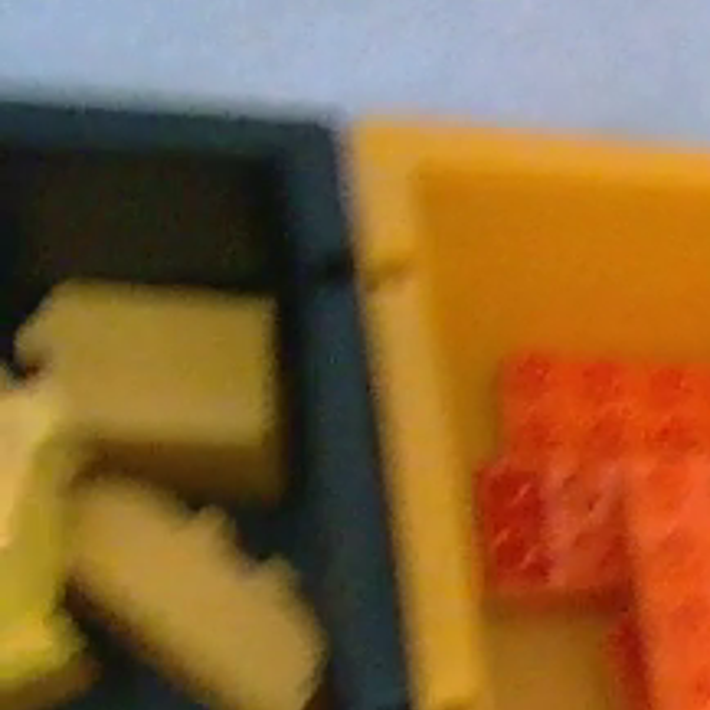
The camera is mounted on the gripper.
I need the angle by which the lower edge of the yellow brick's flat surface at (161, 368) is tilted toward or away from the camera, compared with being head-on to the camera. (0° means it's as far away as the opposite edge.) 29 deg toward the camera
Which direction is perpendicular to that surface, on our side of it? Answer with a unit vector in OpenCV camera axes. [-0.04, -0.49, -0.87]
